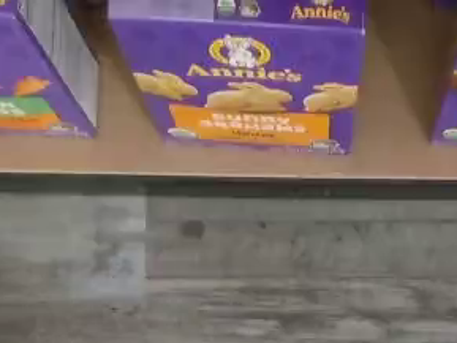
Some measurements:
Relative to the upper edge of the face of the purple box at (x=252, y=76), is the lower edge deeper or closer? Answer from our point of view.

deeper

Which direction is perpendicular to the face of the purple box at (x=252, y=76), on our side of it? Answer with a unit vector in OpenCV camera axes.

[-0.06, 0.95, -0.30]

